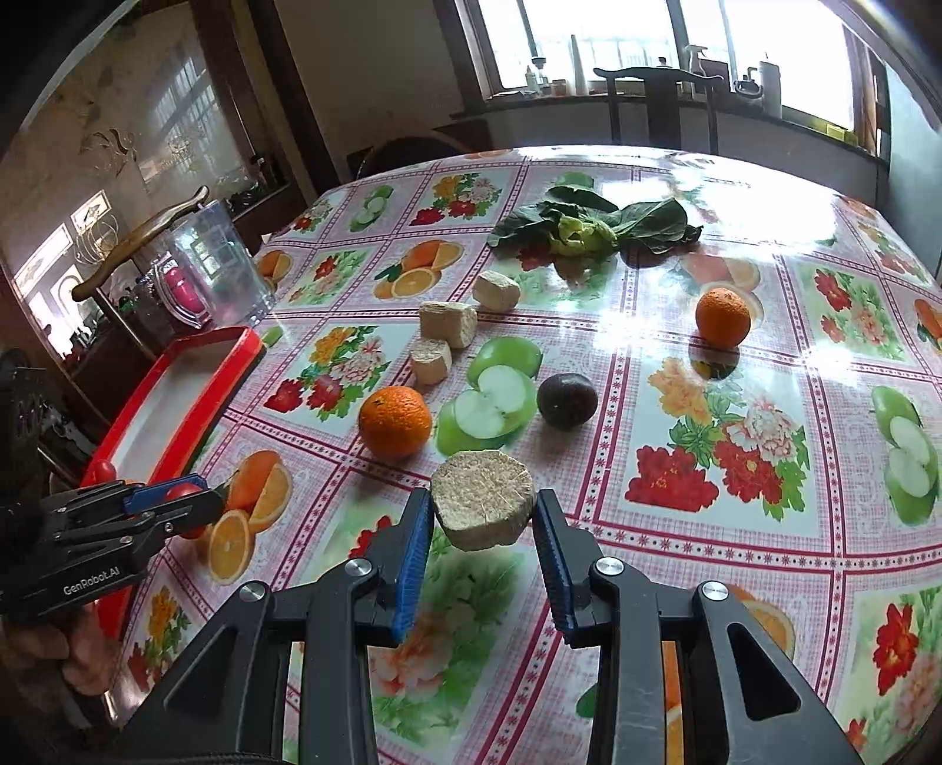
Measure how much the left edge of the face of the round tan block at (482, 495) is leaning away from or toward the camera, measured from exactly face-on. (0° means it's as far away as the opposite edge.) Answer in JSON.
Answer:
{"direction": "away", "degrees": 7}
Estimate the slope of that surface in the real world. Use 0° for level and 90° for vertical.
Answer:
7 degrees.
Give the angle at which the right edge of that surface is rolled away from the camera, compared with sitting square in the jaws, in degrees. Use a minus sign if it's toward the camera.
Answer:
-7
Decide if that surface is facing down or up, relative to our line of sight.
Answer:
Up.
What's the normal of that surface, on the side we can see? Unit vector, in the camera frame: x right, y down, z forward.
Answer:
[-0.14, -0.63, -0.76]
